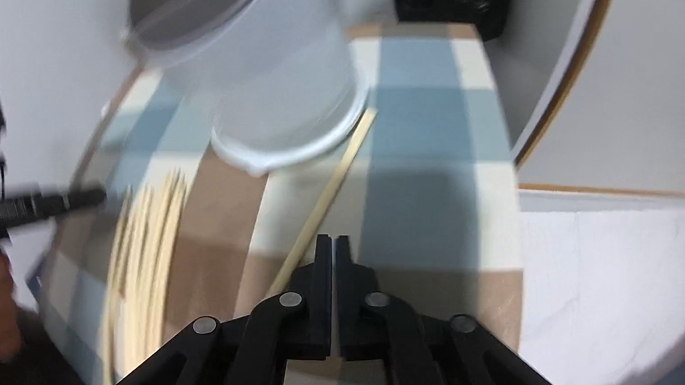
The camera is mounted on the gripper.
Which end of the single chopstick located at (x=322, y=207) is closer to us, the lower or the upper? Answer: Lower.
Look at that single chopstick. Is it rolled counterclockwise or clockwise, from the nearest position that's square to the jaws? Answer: CW.
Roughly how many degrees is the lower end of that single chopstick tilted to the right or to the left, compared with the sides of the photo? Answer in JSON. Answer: {"direction": "left", "degrees": 28}
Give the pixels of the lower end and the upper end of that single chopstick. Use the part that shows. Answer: (x=269, y=304) and (x=374, y=109)
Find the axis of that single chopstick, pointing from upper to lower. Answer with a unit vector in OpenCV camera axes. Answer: [-0.43, 0.84, -0.32]
